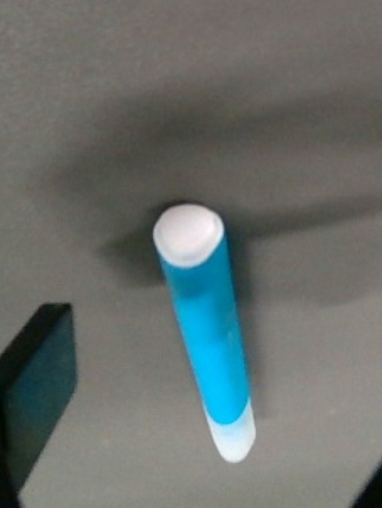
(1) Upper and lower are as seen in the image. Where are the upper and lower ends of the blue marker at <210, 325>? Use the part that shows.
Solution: <183, 204> and <241, 460>
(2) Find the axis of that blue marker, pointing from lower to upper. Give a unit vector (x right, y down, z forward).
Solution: x=-0.14, y=-0.57, z=-0.81
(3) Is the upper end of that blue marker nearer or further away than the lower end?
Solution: Nearer.
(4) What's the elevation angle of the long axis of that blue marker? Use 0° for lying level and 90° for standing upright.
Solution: 2°.
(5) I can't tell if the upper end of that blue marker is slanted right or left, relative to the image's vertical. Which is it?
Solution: Left.
